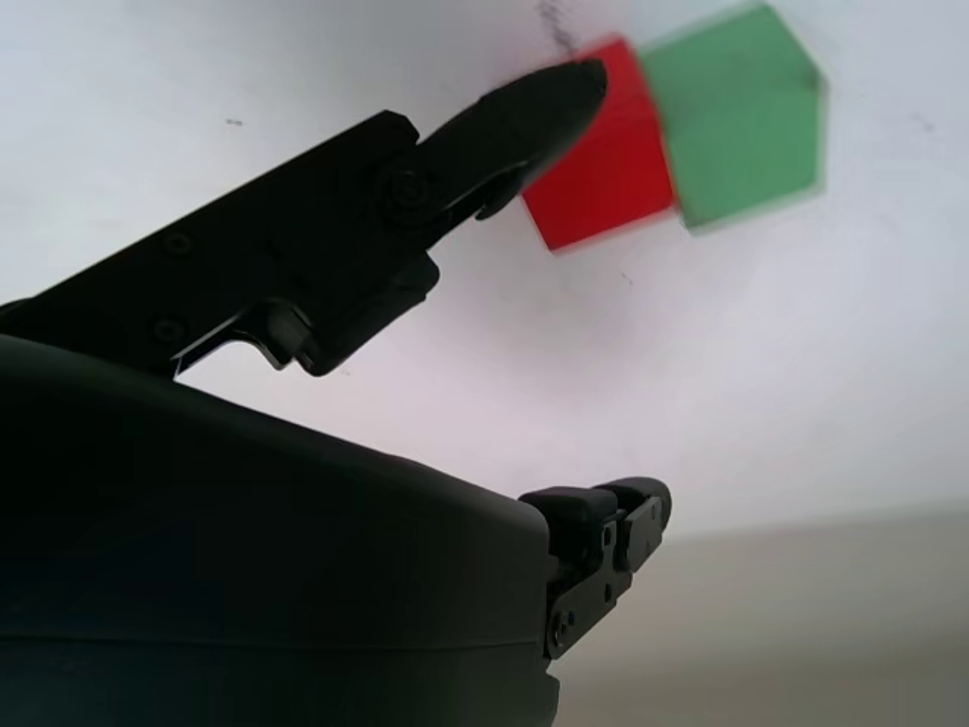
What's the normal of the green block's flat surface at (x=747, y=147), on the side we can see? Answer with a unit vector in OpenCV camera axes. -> (0.05, 0.81, -0.59)
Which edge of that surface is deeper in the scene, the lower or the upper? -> the lower edge
